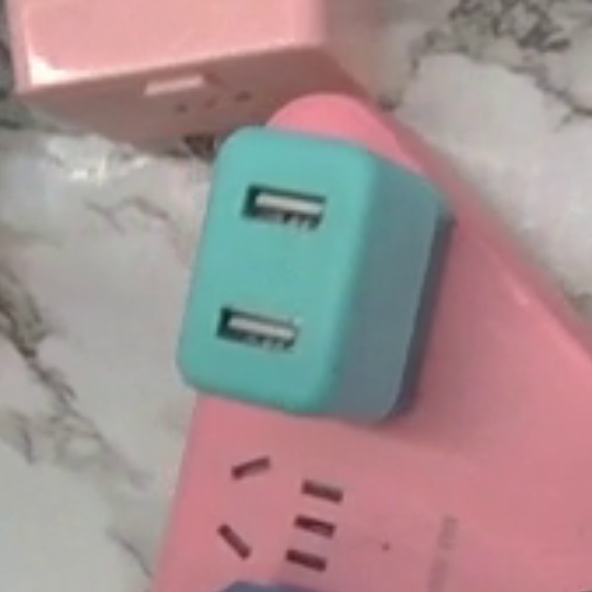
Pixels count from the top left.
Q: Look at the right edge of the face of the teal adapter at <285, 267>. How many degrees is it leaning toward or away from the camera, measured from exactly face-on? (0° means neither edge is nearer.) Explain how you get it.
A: Normal (right, down, forward): x=-0.35, y=-0.09, z=-0.93
Result: Toward the camera by 21 degrees.
